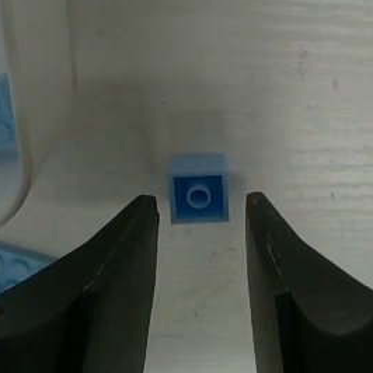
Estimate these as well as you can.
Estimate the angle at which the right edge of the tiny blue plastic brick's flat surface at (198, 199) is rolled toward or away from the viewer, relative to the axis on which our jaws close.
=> away from the viewer by 4 degrees
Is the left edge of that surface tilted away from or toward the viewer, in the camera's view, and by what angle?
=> toward the viewer by 2 degrees
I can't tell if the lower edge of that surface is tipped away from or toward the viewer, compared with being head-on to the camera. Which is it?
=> away from the viewer
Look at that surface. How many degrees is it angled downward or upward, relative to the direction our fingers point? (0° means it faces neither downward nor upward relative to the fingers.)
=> upward by 35 degrees
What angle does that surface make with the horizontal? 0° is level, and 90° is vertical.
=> 8 degrees
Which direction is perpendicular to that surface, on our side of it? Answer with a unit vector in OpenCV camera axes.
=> [0.01, 0.34, -0.94]
